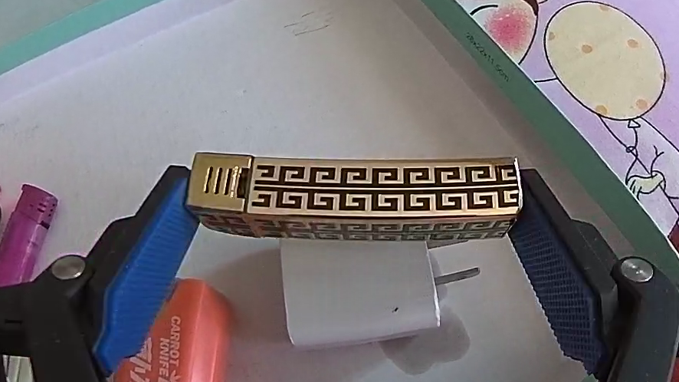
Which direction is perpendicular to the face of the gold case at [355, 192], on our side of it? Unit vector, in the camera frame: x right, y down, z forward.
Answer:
[-0.06, -0.37, -0.93]
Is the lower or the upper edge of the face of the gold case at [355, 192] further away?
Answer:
the upper edge
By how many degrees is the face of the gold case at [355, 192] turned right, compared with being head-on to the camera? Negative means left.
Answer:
-2
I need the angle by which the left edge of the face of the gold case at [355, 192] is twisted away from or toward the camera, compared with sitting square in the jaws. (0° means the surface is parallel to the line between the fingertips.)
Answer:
away from the camera by 3°
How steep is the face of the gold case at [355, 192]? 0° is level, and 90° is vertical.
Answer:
5°
